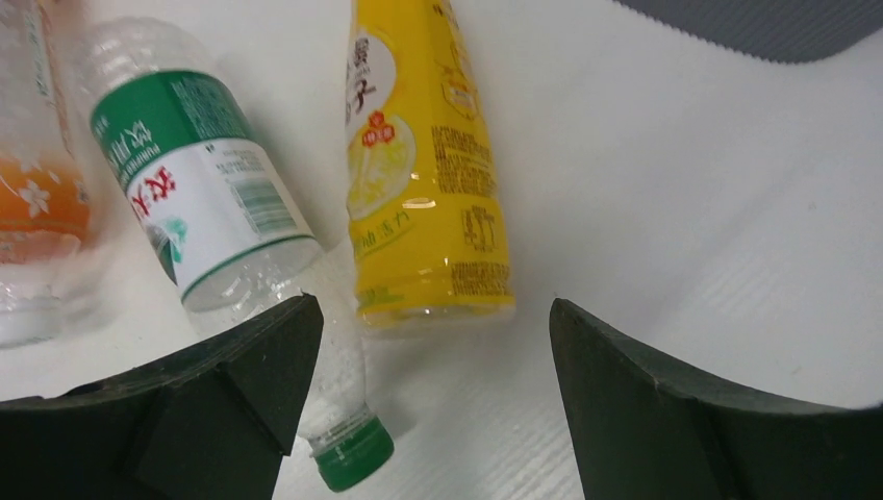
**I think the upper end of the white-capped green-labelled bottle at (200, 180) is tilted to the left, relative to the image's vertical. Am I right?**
yes

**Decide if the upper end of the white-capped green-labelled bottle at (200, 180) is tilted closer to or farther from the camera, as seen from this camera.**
farther

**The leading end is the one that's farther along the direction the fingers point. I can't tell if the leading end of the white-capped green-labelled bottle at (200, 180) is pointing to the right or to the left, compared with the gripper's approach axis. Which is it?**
left

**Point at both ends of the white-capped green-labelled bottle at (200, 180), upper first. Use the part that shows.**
(117, 19) and (266, 310)

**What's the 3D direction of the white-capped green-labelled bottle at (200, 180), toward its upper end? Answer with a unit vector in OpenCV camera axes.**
x=-0.50, y=-0.86, z=0.13

